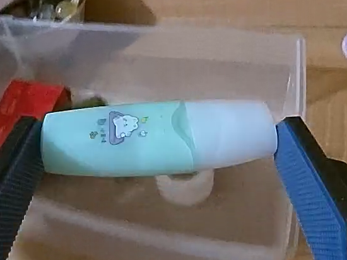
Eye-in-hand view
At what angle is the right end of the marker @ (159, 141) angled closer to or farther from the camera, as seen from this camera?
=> 4 degrees farther
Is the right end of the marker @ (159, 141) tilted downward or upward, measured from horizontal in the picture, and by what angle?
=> 6 degrees up
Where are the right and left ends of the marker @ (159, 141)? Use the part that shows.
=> (276, 125) and (40, 149)
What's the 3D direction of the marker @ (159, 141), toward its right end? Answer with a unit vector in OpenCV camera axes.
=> (0.99, -0.11, 0.10)
